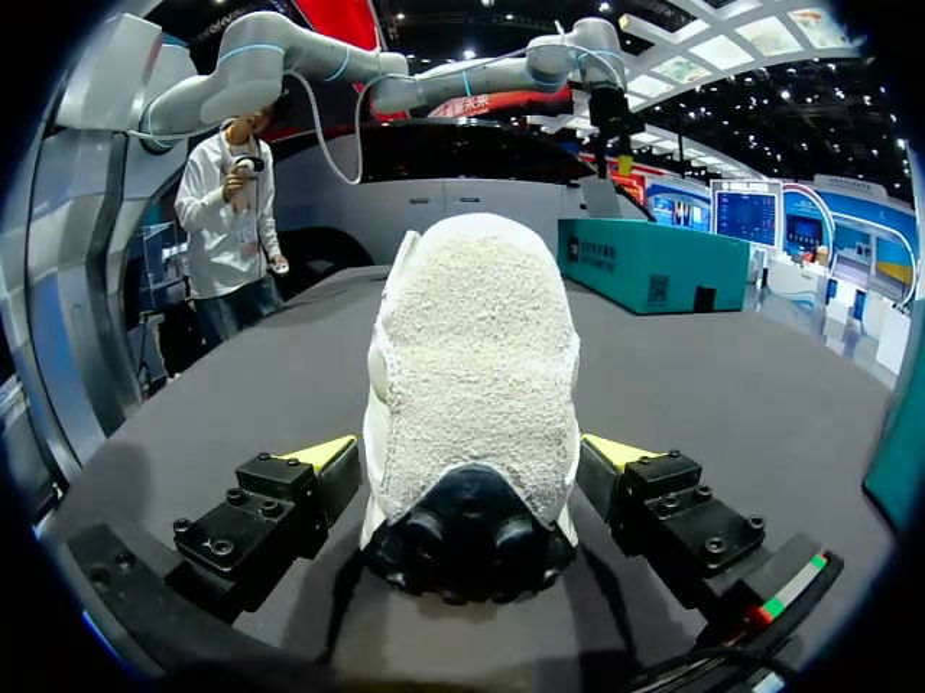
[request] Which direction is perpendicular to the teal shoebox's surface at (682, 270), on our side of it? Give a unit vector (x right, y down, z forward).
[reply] [0.06, 0.40, -0.91]
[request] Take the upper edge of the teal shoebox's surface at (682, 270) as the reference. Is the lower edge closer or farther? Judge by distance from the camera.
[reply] farther
